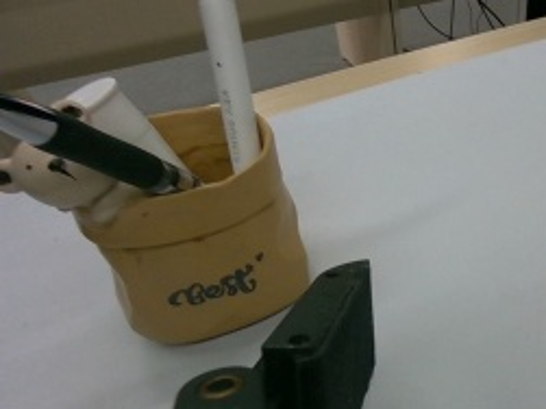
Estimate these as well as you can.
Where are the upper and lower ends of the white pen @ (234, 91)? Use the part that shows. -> (217, 0) and (249, 172)
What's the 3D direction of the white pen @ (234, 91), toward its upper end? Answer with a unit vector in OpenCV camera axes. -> [-0.15, -0.97, -0.17]
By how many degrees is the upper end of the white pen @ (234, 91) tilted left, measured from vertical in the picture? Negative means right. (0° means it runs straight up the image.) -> 11
